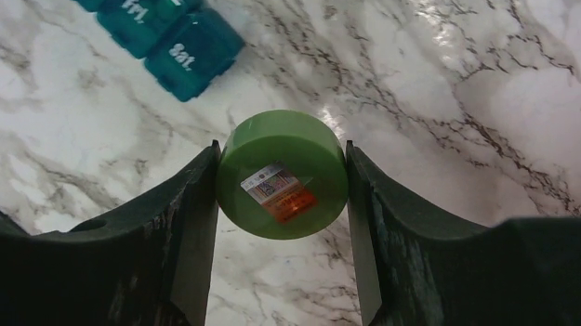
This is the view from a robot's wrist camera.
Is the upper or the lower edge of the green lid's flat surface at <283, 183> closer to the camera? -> upper
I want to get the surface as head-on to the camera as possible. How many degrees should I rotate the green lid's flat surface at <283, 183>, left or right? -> turn it 1° right
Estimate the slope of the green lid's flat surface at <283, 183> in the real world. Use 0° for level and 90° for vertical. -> 9°
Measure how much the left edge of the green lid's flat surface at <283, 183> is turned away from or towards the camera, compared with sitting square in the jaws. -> 1° towards
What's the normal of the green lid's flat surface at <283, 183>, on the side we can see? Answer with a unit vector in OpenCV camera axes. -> [0.00, 0.53, -0.85]
